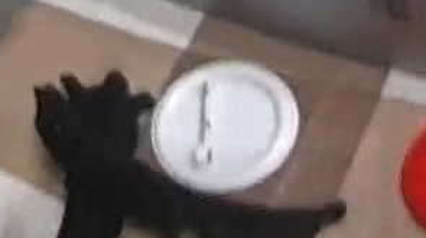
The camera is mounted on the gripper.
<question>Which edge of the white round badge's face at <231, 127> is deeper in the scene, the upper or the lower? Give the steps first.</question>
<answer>Normal (right, down, forward): x=-0.31, y=-0.43, z=-0.85
Result: Upper.</answer>
